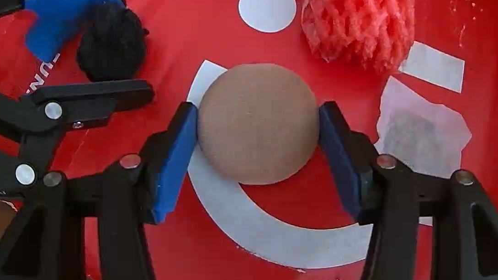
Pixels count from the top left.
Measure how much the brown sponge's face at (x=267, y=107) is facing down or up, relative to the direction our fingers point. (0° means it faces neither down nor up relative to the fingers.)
45° up
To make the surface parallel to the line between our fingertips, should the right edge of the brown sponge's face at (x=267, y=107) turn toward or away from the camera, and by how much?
turn it 3° away from the camera
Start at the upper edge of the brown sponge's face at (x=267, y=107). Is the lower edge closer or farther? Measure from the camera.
closer
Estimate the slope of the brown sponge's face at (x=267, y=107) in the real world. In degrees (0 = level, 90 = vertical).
3°
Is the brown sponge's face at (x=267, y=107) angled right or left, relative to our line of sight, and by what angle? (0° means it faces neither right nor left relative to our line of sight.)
0°
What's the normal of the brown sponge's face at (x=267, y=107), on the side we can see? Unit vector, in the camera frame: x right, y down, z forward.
(-0.07, -0.15, -0.99)
